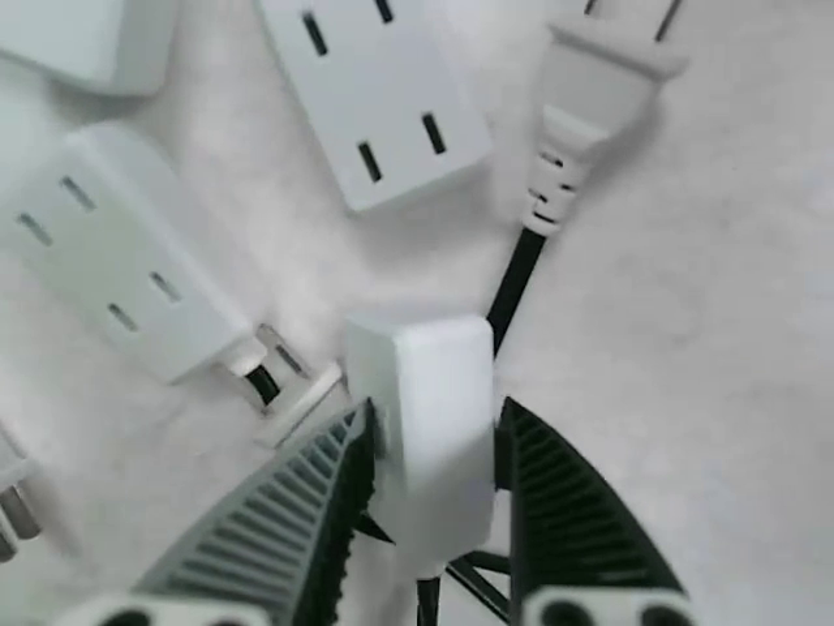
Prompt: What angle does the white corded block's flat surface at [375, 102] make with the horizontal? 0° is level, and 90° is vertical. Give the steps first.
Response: Normal (right, down, forward): x=0.03, y=0.36, z=-0.93
Up: x=-0.02, y=0.38, z=-0.92
Result: 3 degrees.

